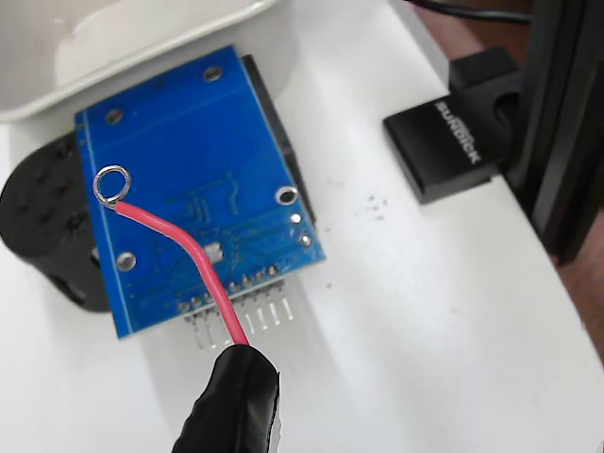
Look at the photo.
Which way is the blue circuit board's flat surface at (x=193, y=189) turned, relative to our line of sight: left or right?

Left.

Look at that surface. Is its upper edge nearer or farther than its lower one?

Farther.

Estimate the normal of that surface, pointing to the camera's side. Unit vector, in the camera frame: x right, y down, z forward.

x=-0.21, y=-0.51, z=-0.83

